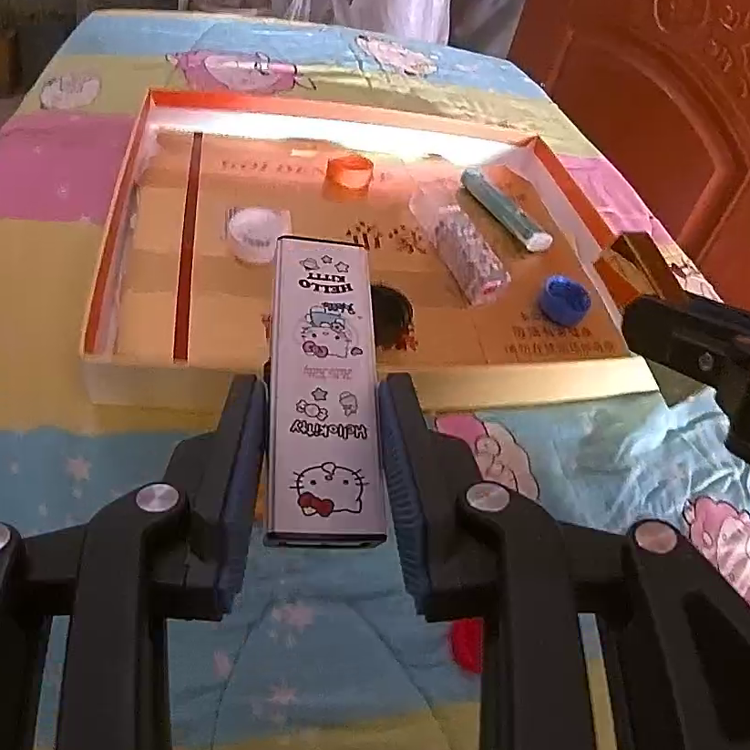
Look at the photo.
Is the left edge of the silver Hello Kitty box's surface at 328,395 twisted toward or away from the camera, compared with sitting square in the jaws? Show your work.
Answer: Normal (right, down, forward): (0.24, -0.52, -0.82)
Line between the fingertips: (0.99, -0.01, 0.10)
Result: Toward the camera.
